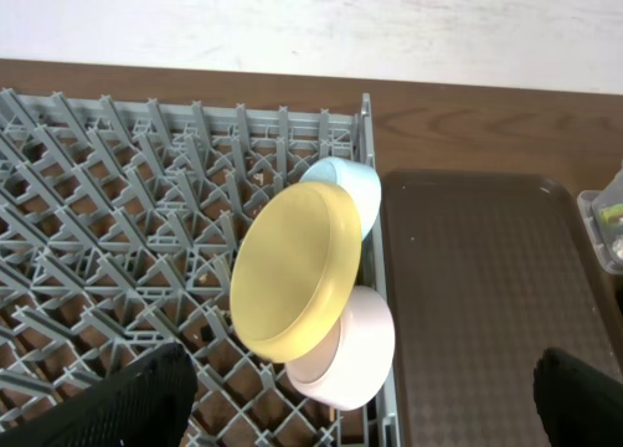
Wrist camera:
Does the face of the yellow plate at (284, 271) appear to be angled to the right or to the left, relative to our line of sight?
left
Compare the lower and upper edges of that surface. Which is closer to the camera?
lower
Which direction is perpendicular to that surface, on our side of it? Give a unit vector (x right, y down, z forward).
x=-0.74, y=-0.34, z=-0.58
